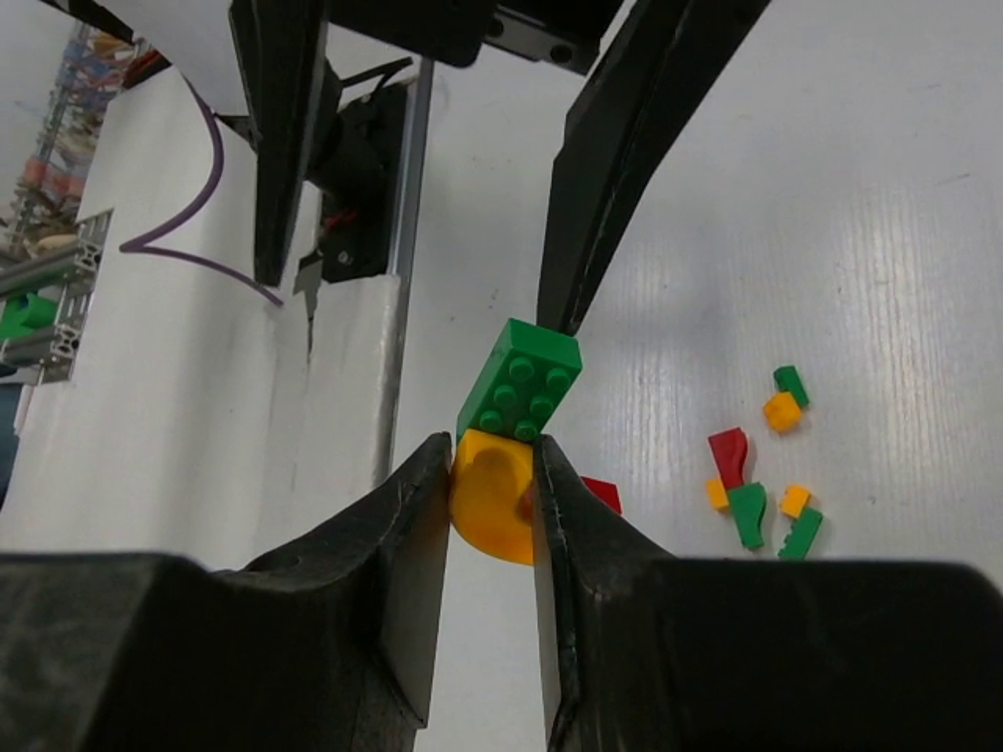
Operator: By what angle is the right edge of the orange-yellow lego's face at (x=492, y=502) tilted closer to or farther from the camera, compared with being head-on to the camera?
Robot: 0°
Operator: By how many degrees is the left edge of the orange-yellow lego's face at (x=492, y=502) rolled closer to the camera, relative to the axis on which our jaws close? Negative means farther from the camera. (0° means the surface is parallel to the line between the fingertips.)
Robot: 2
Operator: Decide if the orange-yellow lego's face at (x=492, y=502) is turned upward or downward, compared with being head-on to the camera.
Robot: down
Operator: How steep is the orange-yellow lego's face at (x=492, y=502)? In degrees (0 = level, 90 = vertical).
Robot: 46°
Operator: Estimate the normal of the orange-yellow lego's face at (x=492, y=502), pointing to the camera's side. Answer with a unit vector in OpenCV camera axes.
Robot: x=0.01, y=0.33, z=-0.94
